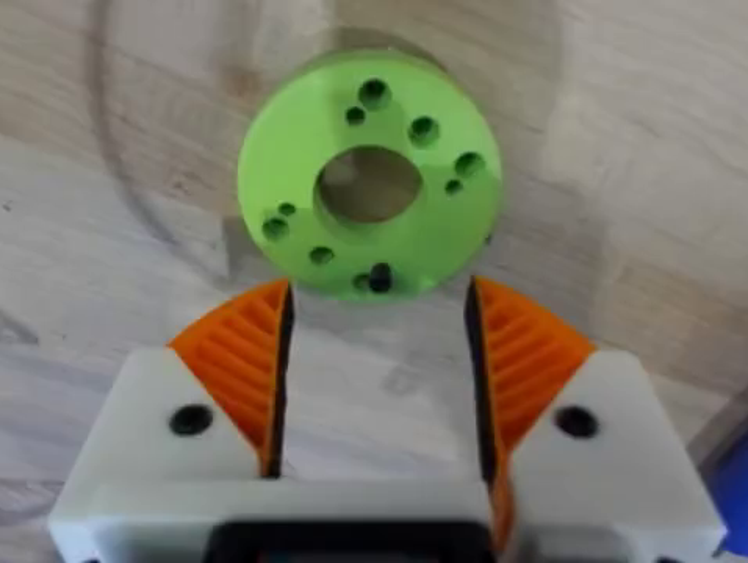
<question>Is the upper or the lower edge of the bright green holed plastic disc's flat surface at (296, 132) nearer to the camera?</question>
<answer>the upper edge</answer>
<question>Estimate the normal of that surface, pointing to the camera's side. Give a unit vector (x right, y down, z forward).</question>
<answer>[0.00, 0.56, -0.83]</answer>
